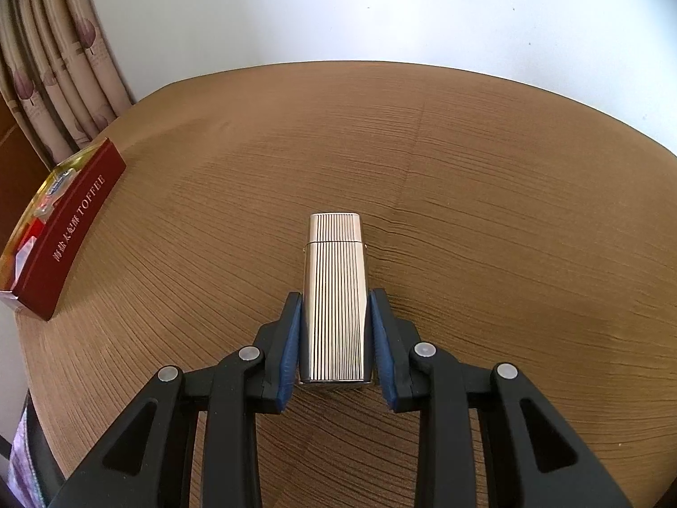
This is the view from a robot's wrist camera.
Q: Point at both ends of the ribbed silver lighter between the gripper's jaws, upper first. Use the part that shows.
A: (333, 212) and (336, 384)
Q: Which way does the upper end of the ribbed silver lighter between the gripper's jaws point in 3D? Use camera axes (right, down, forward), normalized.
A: [-0.02, -0.87, 0.49]
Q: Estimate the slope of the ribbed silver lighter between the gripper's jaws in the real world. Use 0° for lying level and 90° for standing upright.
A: 3°
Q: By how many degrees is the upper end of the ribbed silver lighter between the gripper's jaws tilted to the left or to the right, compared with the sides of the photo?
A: 1° left
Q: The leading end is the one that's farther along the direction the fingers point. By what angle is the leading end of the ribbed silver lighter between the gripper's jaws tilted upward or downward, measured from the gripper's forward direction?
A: 41° up
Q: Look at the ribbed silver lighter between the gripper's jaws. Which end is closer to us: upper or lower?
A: Lower
